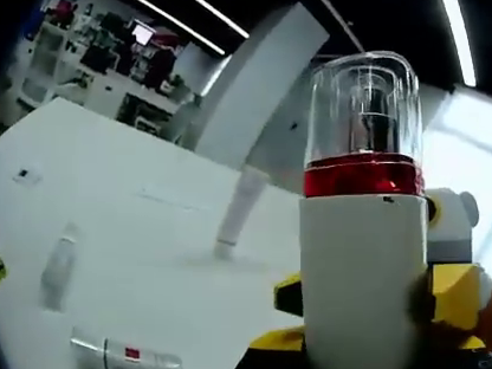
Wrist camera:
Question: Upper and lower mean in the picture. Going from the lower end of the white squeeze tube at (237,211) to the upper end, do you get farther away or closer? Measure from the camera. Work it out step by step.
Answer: Ends: upper (257,170); lower (220,254)
Axis, lower to upper (right, down, forward): x=0.43, y=-0.87, z=-0.24
Result: Closer.

